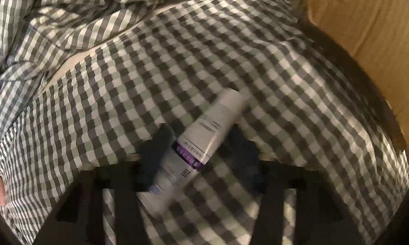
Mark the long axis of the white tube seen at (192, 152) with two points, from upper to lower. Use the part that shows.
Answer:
(235, 90) and (145, 210)
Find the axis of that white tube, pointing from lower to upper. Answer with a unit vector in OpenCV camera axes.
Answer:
[0.57, -0.80, 0.20]
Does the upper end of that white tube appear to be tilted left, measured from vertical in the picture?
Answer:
Nope.
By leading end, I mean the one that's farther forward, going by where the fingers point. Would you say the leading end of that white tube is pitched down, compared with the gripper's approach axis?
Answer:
Nope.
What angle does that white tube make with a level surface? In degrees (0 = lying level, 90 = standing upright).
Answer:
3°.
